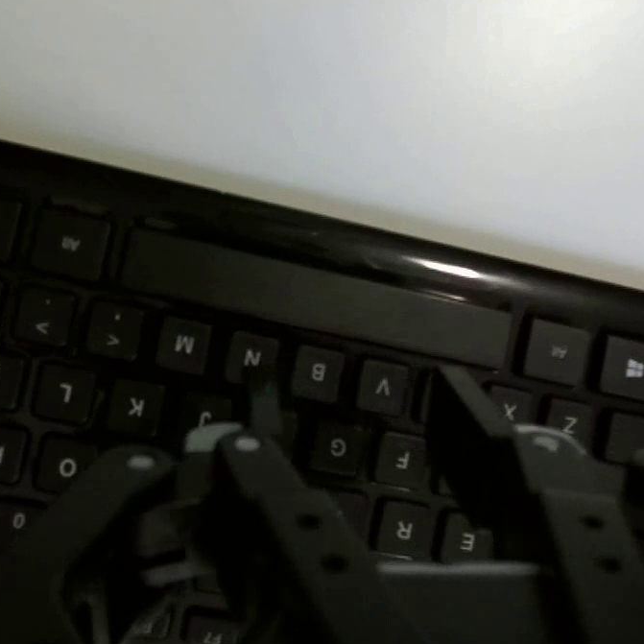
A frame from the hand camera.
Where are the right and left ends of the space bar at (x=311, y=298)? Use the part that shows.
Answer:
(x=509, y=343) and (x=125, y=256)
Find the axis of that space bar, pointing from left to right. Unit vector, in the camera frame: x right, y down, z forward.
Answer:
x=0.95, y=0.22, z=0.24
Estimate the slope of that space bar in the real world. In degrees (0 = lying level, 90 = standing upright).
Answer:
0 degrees.
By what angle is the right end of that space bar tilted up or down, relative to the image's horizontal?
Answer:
Down by 13 degrees.
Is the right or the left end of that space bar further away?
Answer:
The right end.
